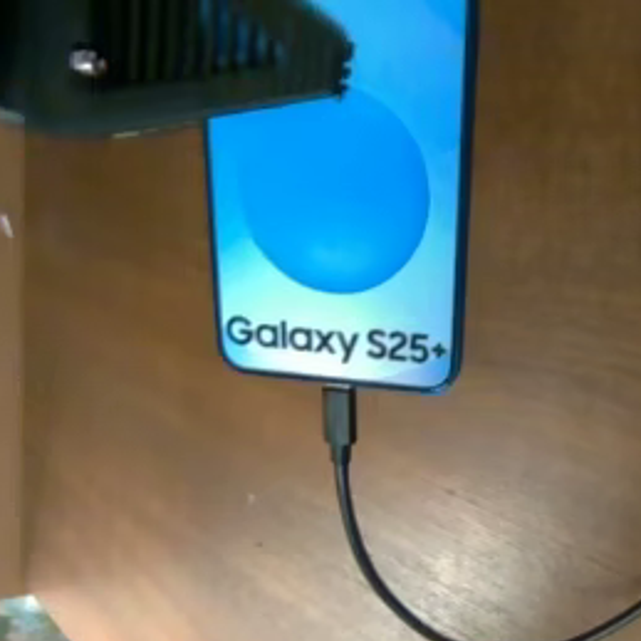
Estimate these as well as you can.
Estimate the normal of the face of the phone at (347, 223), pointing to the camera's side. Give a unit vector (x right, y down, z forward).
[-0.34, 0.18, -0.92]

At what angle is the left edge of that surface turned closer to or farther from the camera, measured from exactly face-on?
18 deg farther.

